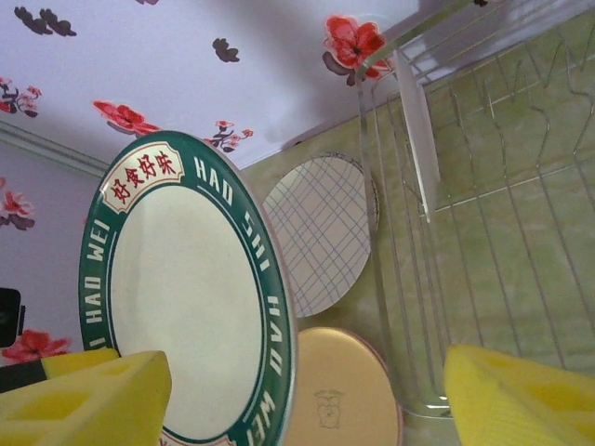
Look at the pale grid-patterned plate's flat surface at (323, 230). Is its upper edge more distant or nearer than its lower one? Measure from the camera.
More distant
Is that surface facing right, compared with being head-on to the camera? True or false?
False
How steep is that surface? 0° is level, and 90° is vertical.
1 degree
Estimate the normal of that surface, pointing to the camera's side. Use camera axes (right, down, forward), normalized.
[-0.68, -0.30, -0.67]
